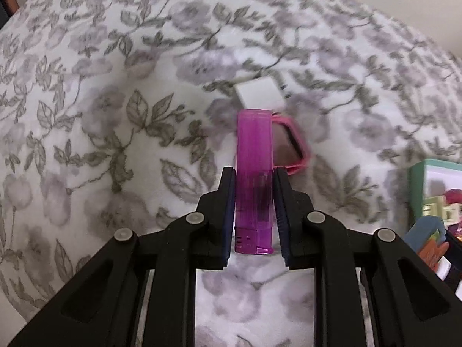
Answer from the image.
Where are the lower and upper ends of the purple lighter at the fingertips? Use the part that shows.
(x=254, y=254) and (x=253, y=109)
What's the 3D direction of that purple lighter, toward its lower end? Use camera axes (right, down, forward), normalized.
(-0.02, 0.99, -0.12)
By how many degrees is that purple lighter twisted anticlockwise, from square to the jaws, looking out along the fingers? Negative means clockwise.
0
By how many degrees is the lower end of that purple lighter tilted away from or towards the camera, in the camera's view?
towards the camera by 5°
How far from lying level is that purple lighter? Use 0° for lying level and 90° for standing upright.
7°
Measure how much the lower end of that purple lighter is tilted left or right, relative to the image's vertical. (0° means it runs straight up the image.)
0°
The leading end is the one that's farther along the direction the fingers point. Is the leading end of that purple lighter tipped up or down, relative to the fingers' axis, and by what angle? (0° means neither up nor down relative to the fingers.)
up by 53°
